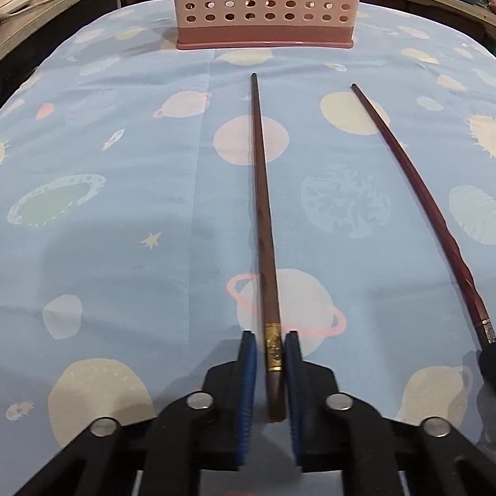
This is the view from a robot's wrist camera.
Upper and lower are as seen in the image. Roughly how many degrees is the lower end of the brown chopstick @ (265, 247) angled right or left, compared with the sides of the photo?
4 degrees right.
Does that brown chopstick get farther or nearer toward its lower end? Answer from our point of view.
Nearer.
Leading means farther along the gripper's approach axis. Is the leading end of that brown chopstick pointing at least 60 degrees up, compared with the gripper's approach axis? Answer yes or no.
No.
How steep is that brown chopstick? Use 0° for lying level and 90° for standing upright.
1 degree.
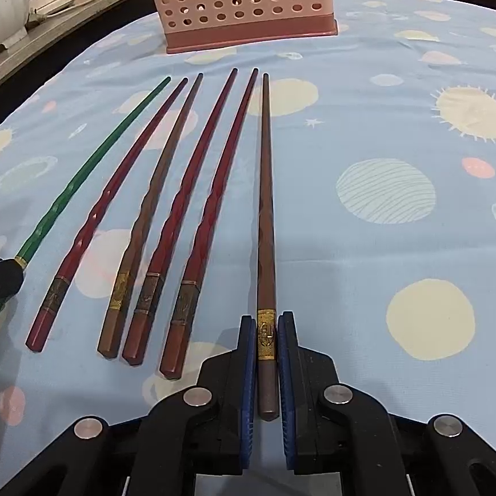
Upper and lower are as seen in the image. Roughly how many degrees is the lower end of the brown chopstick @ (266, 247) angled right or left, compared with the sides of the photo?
0 degrees.
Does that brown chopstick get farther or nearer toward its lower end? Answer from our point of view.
Nearer.
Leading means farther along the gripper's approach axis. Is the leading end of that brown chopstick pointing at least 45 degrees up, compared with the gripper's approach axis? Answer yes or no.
No.
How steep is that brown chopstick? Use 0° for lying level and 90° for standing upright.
2 degrees.
